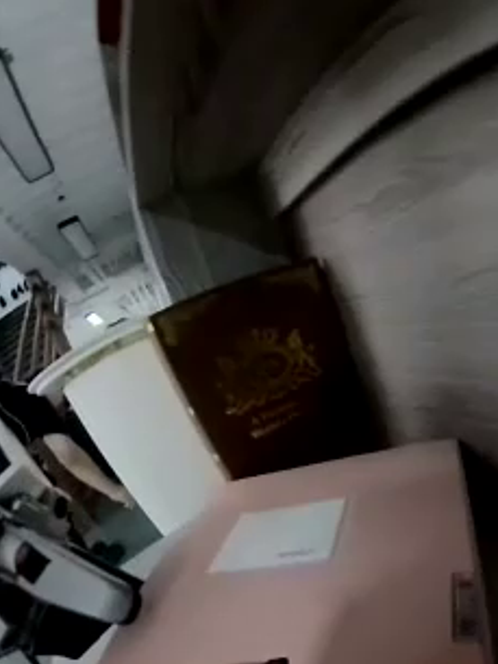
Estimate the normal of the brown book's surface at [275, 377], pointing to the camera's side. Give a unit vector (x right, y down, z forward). x=0.16, y=-0.07, z=-0.99
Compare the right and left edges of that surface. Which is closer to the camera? left
